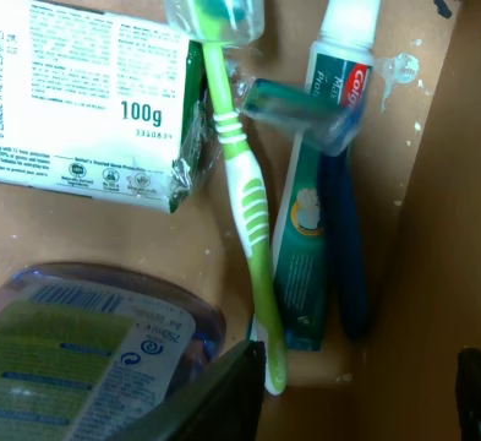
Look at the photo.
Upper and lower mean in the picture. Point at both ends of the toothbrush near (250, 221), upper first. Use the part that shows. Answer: (214, 42) and (285, 392)
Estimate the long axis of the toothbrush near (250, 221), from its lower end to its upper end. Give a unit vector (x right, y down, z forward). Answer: x=-0.19, y=-0.92, z=-0.34
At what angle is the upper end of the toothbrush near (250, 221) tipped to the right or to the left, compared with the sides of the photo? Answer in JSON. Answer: {"direction": "left", "degrees": 11}
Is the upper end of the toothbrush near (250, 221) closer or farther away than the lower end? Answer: Closer.
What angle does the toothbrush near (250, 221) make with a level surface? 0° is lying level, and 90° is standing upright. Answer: 0 degrees.
